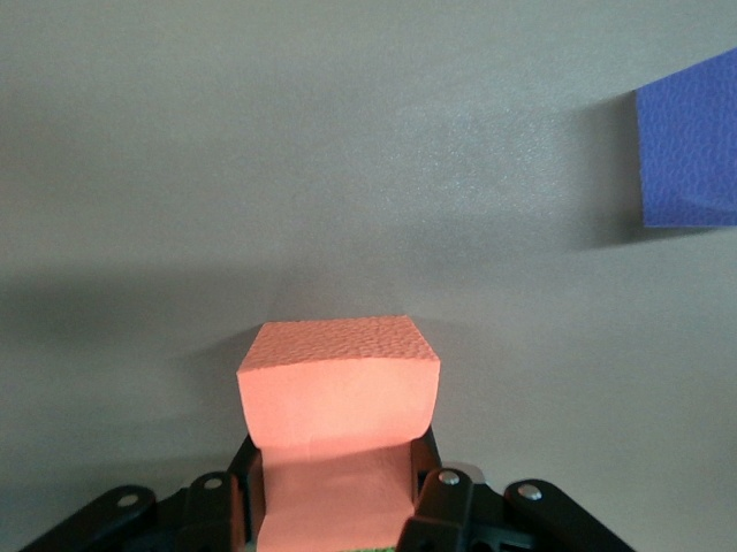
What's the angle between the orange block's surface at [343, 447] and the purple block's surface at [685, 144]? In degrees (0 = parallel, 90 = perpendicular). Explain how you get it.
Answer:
Normal (right, down, forward): [0.07, 0.12, -0.99]
Other normal: [-0.98, 0.17, -0.05]
Result: 90 degrees
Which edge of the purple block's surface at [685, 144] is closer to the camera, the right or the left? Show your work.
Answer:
Normal (right, down, forward): [-0.98, 0.17, -0.05]
Result: right
